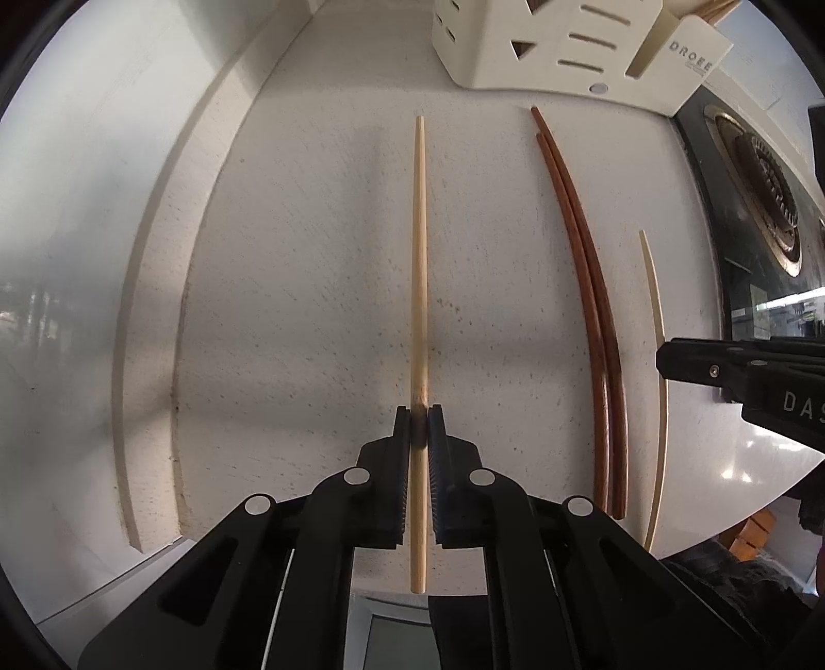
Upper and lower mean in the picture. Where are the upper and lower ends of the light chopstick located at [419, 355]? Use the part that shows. [418, 116] and [419, 593]
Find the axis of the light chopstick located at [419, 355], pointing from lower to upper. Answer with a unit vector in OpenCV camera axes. [0.00, -0.97, 0.23]
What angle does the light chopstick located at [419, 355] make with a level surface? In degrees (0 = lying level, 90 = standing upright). 7°
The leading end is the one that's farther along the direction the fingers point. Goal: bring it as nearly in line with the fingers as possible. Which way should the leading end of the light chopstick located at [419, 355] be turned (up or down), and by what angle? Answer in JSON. {"turn": "down", "degrees": 62}
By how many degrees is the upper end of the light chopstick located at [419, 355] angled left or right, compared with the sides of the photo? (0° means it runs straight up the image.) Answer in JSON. {"direction": "none", "degrees": 0}
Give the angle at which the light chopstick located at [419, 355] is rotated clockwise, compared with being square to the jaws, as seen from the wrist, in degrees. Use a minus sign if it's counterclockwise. 0
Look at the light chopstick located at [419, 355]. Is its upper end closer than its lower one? no
